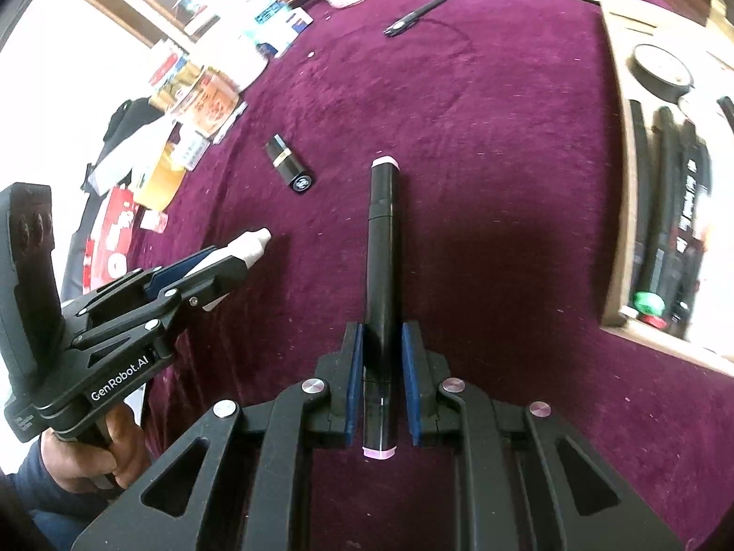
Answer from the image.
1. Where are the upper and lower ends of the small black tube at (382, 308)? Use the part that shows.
(385, 157) and (378, 459)
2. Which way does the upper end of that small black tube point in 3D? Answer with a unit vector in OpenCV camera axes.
(0.04, -0.97, 0.25)
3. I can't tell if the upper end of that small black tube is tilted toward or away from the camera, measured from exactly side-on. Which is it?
Away
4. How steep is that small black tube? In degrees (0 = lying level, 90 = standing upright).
0 deg
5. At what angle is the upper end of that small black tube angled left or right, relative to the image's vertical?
1 deg right
